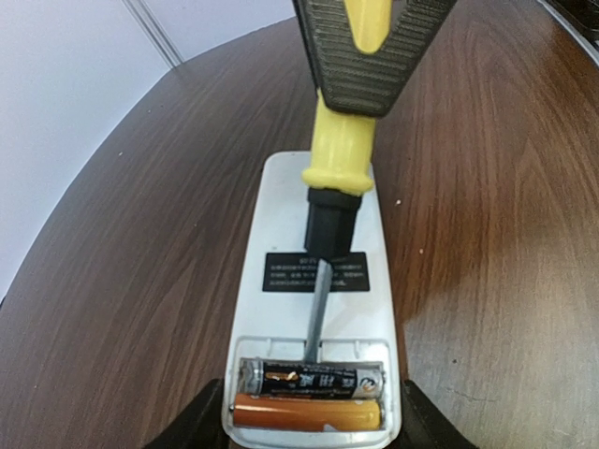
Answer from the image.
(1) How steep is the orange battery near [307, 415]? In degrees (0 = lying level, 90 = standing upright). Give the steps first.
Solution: Ends: right [380, 415]; left [233, 409]
Axis, left to right (right, down, forward): (1.00, 0.07, 0.01)
Up: (-0.40, -0.59, -0.70)
Result: 27°.
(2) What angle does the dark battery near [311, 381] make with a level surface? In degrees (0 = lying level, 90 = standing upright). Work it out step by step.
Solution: Ends: left [240, 375]; right [383, 382]
Axis, right to left (right, down, forward): (-1.00, -0.07, 0.00)
Up: (-0.40, -0.59, -0.70)
Result: 26°.
